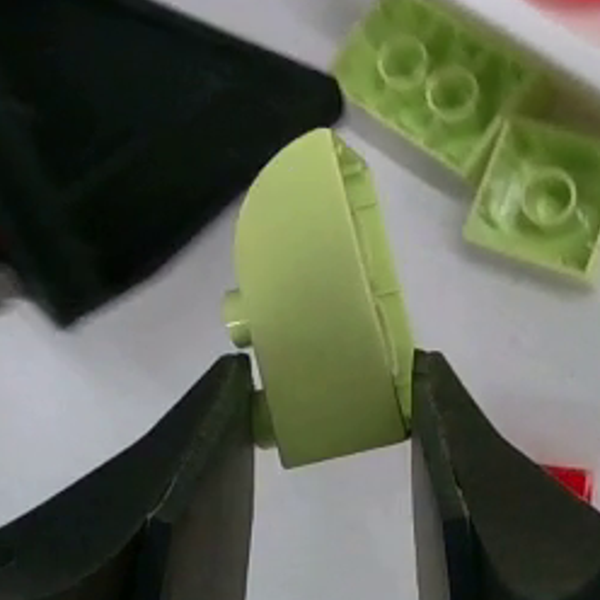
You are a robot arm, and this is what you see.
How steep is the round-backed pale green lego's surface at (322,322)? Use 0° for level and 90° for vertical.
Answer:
12°
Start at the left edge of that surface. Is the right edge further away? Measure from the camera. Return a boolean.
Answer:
false
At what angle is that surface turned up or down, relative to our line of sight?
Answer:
3° down
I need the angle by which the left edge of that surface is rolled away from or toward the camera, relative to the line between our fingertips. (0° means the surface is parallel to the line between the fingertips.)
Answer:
13° away
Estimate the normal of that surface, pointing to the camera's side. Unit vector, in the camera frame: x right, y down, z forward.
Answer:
x=-0.30, y=0.03, z=-0.95
